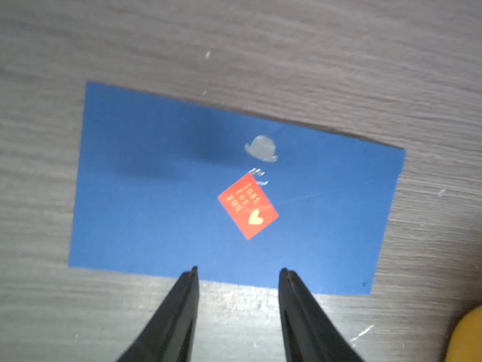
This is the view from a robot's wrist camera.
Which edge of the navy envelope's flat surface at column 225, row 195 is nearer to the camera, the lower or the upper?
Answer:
The upper edge.
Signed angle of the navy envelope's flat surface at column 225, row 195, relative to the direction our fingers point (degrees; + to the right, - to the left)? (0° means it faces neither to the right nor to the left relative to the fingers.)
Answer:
8
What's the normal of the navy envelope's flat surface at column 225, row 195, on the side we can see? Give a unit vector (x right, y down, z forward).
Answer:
[0.16, 0.19, -0.97]
